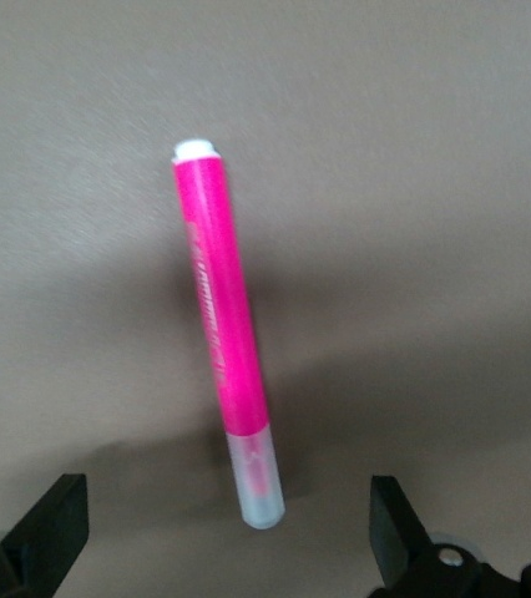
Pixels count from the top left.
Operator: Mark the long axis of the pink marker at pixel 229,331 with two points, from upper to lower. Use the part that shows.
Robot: 195,139 and 264,529
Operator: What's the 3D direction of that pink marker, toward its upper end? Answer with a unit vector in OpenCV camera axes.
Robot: (-0.15, -0.97, -0.18)
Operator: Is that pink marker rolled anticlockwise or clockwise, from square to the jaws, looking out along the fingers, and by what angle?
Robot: Anticlockwise by 8 degrees
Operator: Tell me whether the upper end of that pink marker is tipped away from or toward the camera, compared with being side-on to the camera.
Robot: Toward
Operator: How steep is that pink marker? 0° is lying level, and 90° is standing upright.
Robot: 0 degrees
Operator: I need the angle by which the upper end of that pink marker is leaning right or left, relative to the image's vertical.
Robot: Left by 10 degrees
